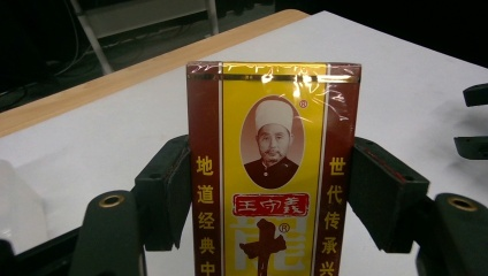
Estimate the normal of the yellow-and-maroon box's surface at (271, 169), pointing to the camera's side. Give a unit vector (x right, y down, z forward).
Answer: (0.00, 0.21, -0.98)
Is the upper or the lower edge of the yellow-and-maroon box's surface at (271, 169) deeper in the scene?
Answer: the lower edge
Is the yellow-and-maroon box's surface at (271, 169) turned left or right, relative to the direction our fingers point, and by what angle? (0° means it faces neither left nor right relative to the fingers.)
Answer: 0°
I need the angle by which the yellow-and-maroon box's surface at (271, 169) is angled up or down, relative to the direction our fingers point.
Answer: up by 5°
